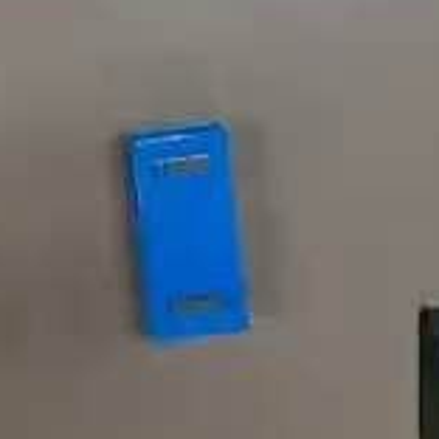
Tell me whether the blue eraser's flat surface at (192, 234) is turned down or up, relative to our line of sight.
down
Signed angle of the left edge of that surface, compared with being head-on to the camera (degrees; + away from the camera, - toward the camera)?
-4
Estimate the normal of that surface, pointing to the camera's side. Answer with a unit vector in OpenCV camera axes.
(0.09, 0.25, -0.96)
